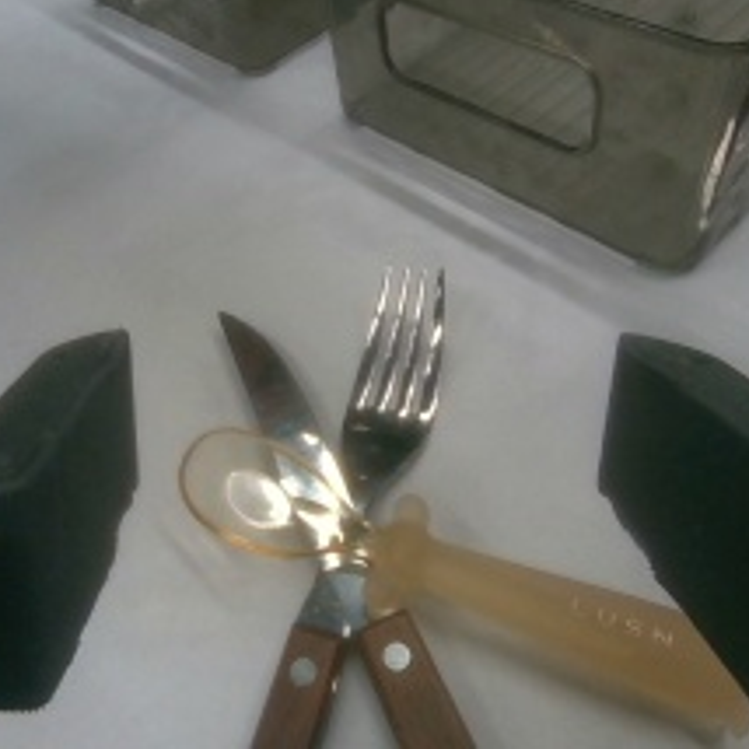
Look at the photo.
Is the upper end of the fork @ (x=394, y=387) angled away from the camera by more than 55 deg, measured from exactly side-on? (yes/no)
No
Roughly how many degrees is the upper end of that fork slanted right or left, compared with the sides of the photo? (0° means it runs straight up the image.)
14 deg right
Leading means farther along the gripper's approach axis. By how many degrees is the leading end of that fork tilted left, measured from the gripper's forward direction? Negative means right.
-19
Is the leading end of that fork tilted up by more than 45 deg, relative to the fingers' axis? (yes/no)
No
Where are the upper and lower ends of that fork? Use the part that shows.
(x=424, y=267) and (x=364, y=508)
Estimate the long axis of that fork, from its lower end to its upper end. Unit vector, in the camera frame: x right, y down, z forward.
[0.21, -0.79, 0.57]
